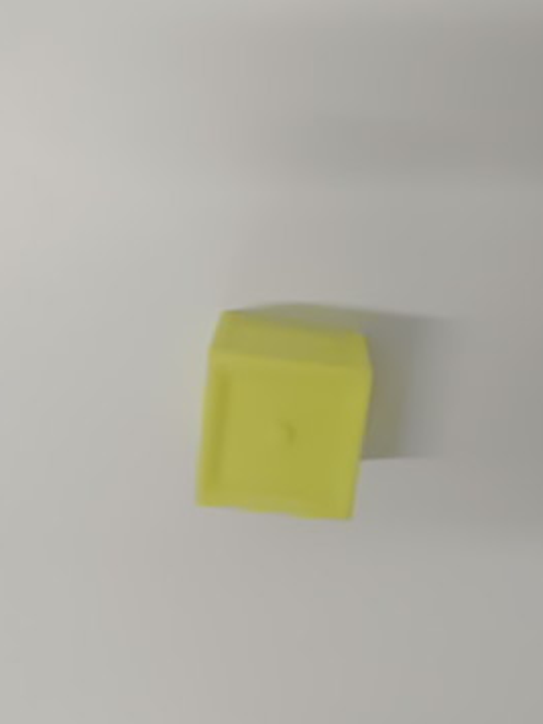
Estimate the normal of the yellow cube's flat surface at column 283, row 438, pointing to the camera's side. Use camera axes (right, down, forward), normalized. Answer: x=-0.02, y=0.26, z=-0.97
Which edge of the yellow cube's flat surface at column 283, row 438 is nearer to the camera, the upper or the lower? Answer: The upper edge
